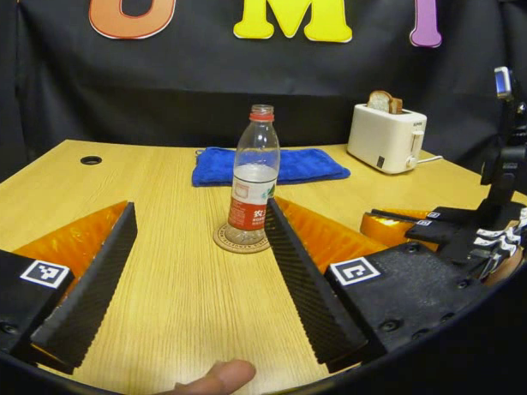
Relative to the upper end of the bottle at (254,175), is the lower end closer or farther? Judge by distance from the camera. Farther
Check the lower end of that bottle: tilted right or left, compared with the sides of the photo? Left
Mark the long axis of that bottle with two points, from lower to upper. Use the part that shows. (241,245) and (264,105)
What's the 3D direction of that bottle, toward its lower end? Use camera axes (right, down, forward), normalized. (-0.13, 0.89, 0.43)
